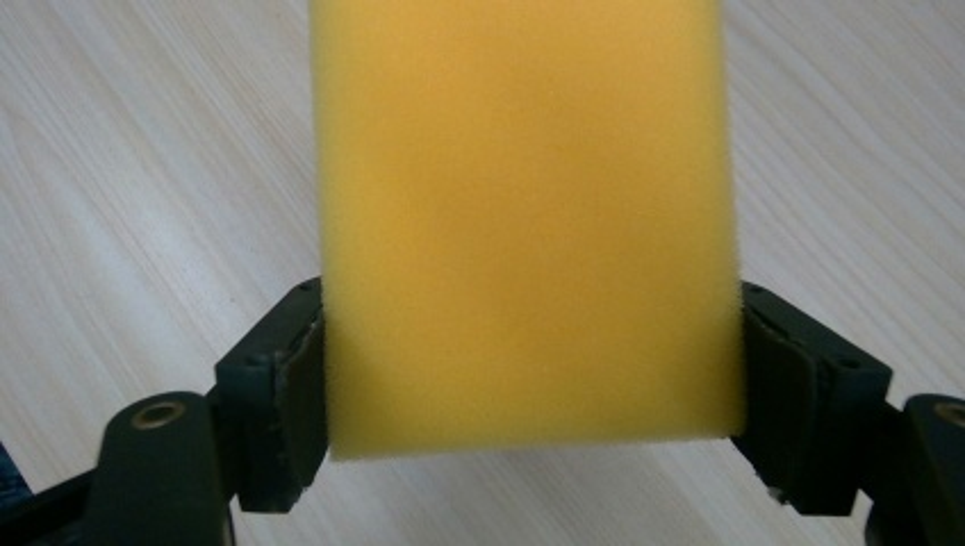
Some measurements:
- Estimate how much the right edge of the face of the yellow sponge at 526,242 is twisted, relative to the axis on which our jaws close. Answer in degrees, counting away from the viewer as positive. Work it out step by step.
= Normal (right, down, forward): [-0.01, -0.01, -1.00]
Line between the fingertips: [1.00, 0.01, 0.01]
Result: -1
